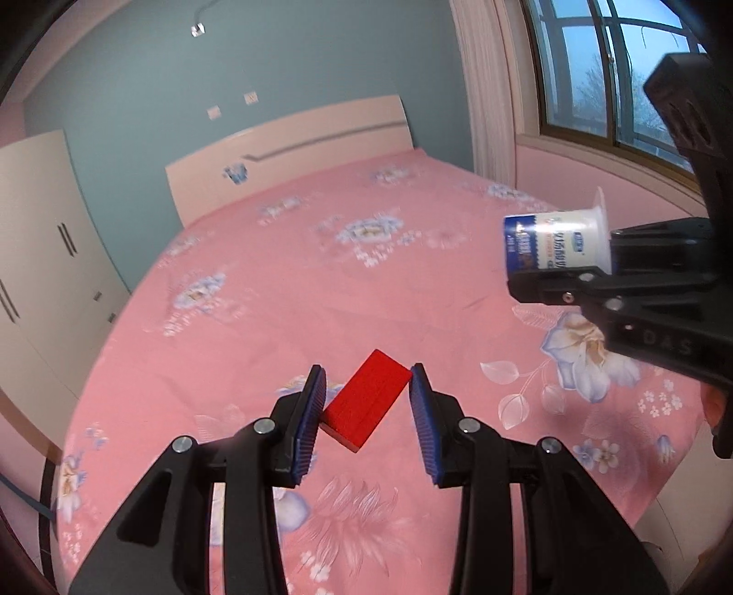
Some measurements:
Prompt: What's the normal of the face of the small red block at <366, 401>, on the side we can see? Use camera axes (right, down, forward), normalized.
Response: [0.11, -0.60, -0.79]

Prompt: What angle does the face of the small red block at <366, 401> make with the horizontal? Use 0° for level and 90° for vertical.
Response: 23 deg.

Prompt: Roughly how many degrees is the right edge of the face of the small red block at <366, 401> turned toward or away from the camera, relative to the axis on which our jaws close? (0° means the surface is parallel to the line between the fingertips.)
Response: 6 deg away from the camera.

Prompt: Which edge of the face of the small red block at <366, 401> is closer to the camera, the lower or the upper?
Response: The lower edge.

